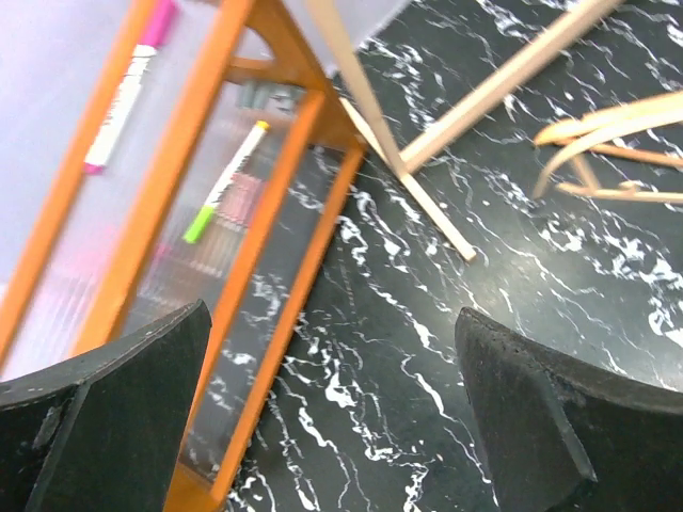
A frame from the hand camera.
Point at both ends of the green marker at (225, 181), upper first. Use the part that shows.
(264, 120) and (187, 242)
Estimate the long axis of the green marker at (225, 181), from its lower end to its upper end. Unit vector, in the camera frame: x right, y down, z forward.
x=0.54, y=-0.84, z=0.01
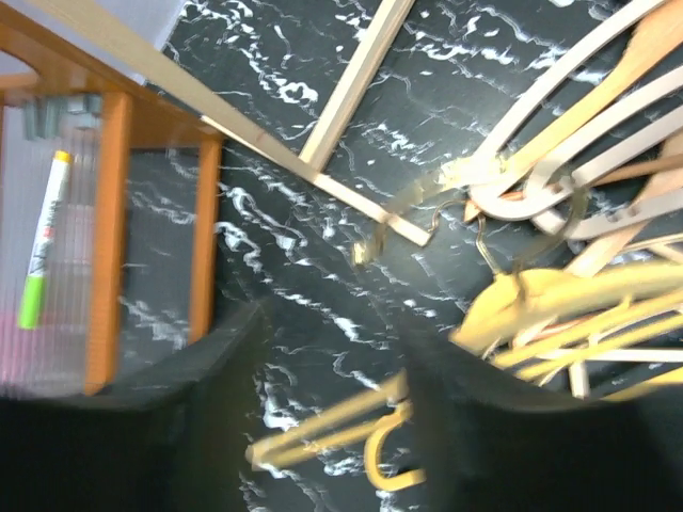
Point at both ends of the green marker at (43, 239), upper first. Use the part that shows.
(62, 151) and (25, 329)
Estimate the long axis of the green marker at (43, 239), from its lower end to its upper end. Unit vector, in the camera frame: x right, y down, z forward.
x=0.24, y=-0.97, z=-0.04
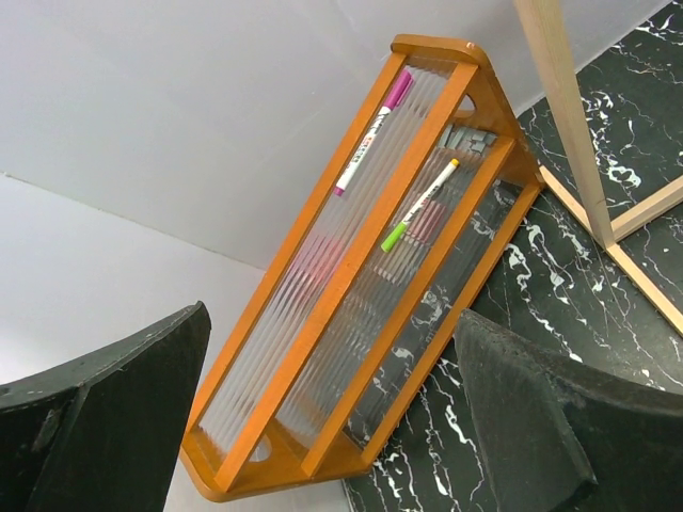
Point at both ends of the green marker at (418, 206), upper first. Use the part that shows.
(456, 160) and (382, 250)
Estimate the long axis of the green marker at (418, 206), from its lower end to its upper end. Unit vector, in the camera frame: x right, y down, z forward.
x=0.62, y=-0.77, z=-0.17
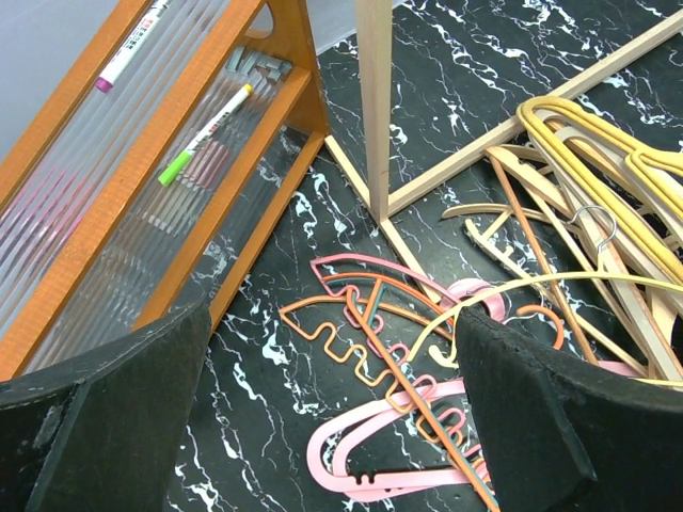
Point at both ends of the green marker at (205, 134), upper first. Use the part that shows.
(250, 85) and (160, 183)
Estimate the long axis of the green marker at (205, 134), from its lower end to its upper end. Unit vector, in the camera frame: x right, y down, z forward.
x=0.63, y=-0.76, z=0.13
